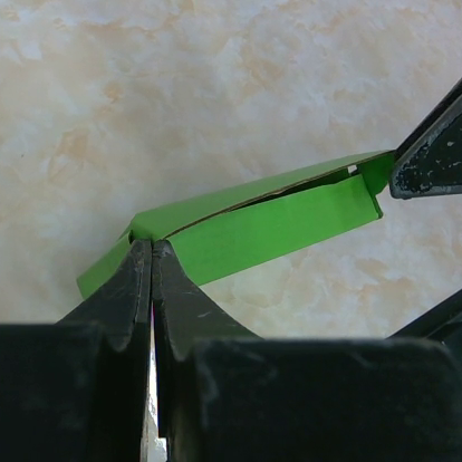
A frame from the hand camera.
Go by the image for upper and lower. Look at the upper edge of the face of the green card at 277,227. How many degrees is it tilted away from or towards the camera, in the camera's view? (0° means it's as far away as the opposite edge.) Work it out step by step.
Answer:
Normal (right, down, forward): [0.53, -0.02, -0.85]
Result: away from the camera by 2 deg
